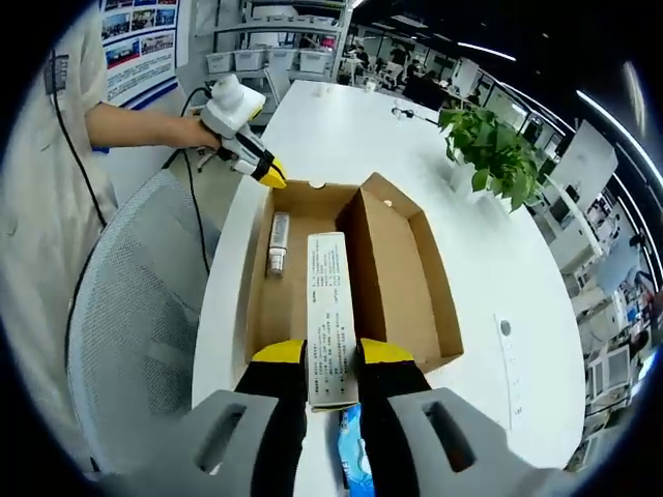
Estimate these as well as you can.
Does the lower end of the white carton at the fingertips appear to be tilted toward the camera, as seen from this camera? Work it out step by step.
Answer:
Ends: lower column 337, row 408; upper column 326, row 232
Axis, upper to lower (right, down, forward): x=0.06, y=0.78, z=-0.63
Result: yes
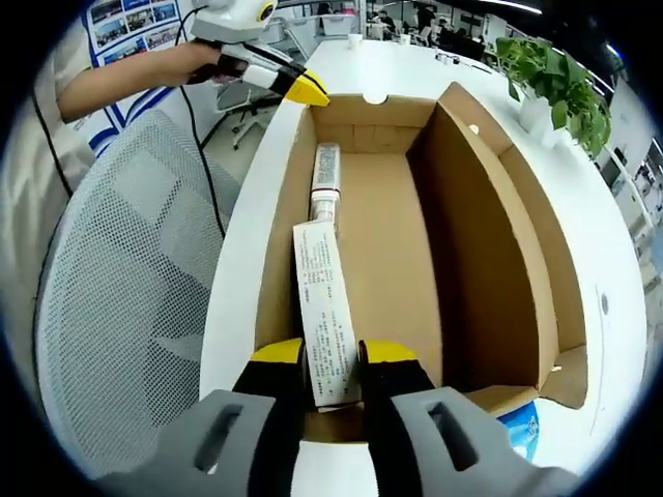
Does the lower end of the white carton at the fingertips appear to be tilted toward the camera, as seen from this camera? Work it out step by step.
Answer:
Ends: lower column 340, row 404; upper column 313, row 221
Axis, upper to lower (right, down, forward): x=0.15, y=0.84, z=-0.52
Result: yes
